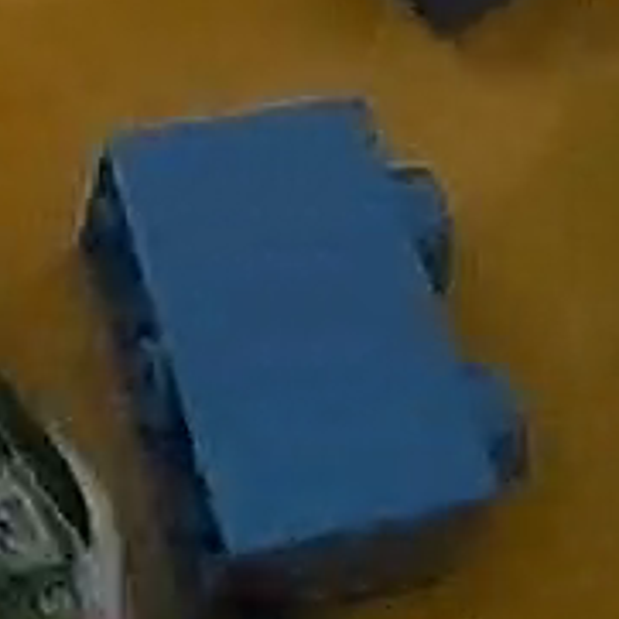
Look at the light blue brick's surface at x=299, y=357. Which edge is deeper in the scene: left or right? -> Right.
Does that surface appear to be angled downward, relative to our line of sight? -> No.
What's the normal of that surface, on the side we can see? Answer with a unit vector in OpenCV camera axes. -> (0.15, -0.43, -0.89)
